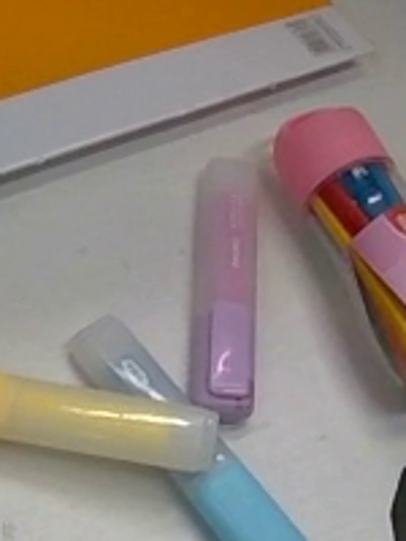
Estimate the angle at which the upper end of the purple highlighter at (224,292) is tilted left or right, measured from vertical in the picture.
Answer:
right by 2 degrees
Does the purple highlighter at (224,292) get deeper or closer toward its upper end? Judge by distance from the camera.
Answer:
deeper
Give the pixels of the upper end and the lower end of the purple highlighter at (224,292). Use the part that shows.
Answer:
(229,160) and (220,422)
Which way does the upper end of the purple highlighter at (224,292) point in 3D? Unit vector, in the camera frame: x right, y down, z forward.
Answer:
(0.04, -0.82, 0.58)
